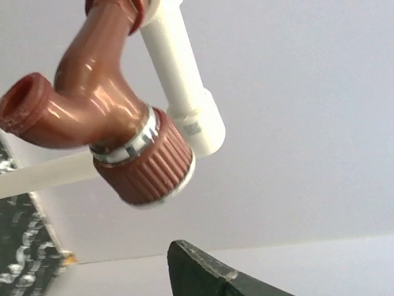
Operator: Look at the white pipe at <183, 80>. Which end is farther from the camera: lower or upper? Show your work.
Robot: Ends: lower <211, 153>; upper <152, 0>
Axis, upper to lower (right, down, forward): (0.28, 0.66, 0.70)
Result: The lower end.
